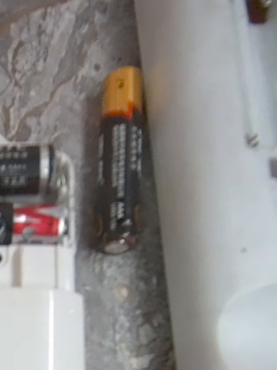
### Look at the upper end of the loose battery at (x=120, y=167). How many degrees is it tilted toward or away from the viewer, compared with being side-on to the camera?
away from the viewer by 32°

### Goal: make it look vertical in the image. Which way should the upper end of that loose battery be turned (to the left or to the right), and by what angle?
turn it to the left by 4°

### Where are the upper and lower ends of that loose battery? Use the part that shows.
(x=127, y=66) and (x=114, y=254)

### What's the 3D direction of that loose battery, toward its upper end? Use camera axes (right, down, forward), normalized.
[-0.01, -0.87, 0.49]

